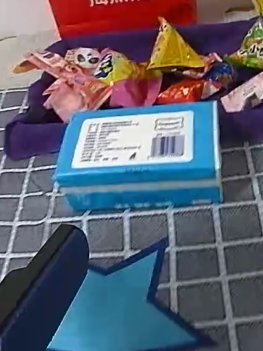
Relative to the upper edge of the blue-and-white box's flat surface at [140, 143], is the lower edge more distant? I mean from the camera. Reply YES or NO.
NO

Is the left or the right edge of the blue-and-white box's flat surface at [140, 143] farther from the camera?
The left edge.

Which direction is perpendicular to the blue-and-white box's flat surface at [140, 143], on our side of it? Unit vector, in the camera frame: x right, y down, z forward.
[-0.24, -0.60, -0.77]

